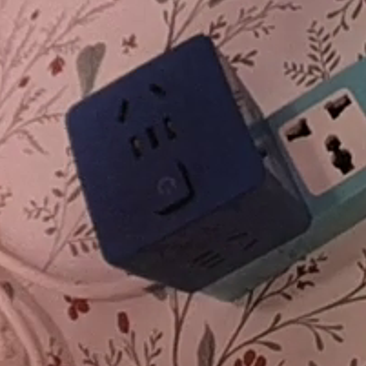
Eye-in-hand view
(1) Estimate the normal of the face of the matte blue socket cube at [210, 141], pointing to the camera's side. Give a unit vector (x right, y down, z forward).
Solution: (-0.41, -0.28, -0.87)
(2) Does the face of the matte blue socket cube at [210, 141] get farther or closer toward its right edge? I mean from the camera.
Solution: closer
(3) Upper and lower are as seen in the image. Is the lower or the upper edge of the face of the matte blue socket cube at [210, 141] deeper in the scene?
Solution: upper
